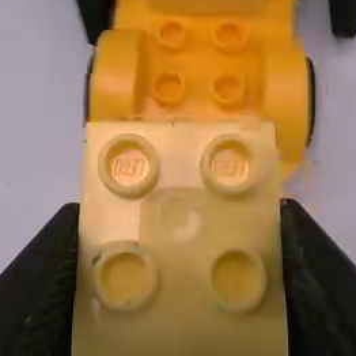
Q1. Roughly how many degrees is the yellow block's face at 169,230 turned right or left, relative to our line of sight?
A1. left by 2°

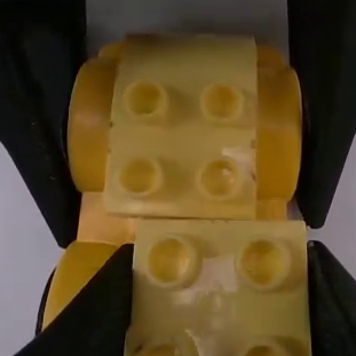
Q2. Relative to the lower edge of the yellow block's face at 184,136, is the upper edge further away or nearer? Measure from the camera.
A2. further away

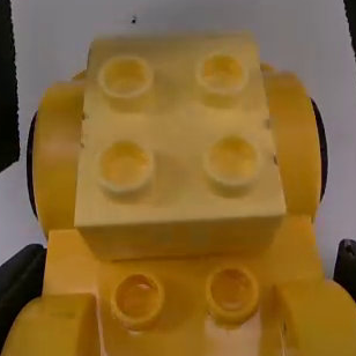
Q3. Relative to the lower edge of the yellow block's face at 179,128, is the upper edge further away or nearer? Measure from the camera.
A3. further away

